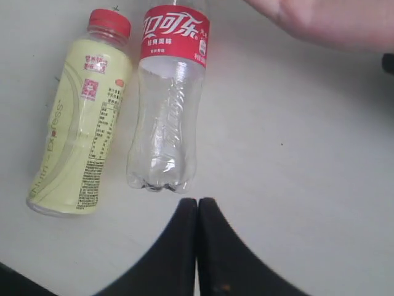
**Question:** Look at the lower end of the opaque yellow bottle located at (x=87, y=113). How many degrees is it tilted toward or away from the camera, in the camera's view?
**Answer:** toward by 4°

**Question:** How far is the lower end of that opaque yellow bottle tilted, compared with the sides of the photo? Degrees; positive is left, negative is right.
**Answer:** 17

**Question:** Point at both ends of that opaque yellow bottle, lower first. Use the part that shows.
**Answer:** (x=55, y=215) and (x=116, y=13)

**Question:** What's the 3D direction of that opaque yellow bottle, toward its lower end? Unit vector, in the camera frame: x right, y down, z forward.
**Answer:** x=-0.26, y=0.96, z=-0.05

